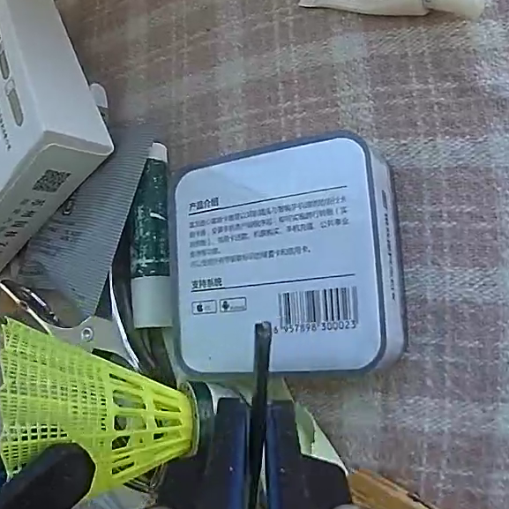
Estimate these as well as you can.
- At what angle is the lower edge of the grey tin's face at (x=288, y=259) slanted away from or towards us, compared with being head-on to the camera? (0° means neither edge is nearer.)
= 6° towards
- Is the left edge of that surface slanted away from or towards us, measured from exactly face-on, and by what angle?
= 26° away
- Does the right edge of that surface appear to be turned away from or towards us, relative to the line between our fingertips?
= Towards
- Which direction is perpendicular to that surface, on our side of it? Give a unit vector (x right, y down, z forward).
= [-0.49, -0.11, -0.87]
